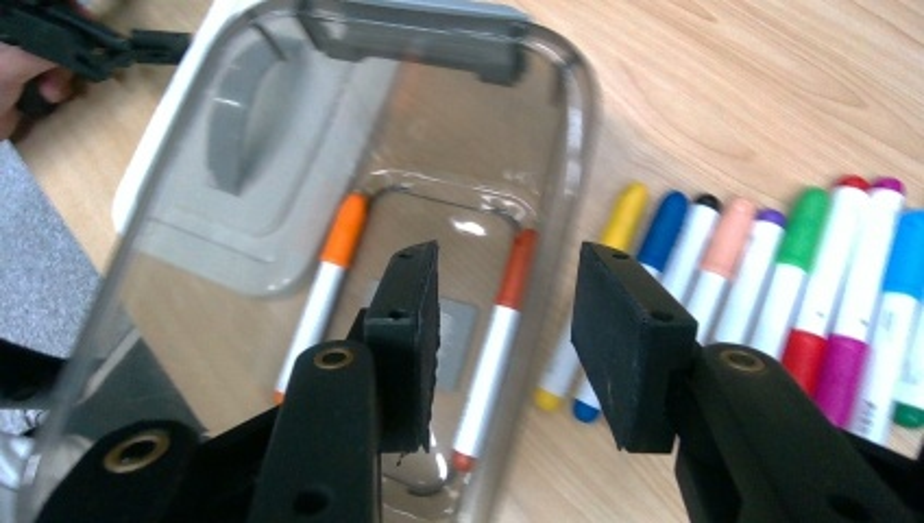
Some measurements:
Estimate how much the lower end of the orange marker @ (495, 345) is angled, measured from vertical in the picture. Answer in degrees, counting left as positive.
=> 17
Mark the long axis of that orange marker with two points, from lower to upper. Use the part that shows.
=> (457, 469) and (530, 229)
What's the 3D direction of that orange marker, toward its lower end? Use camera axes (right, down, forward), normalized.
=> x=-0.30, y=0.95, z=-0.12
